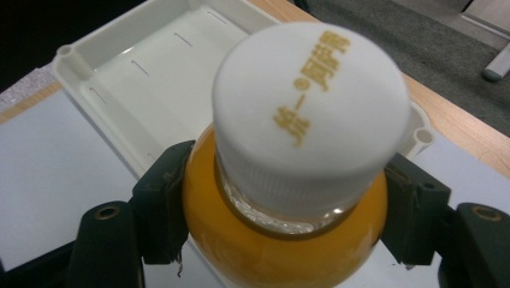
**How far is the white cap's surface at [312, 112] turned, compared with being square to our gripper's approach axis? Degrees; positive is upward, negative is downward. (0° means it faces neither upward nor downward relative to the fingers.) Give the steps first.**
Normal (right, down, forward): x=0.00, y=-0.37, z=-0.93
Fingers: x=-0.01, y=-0.31, z=0.95
Result: 40

